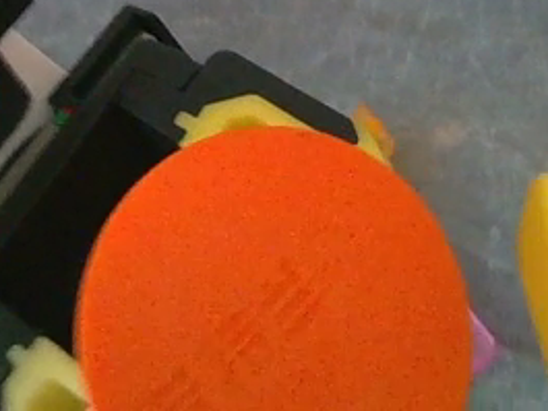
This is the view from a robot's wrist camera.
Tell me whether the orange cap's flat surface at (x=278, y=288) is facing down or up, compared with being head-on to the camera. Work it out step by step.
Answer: Normal (right, down, forward): x=0.00, y=-0.31, z=-0.95
Result: up
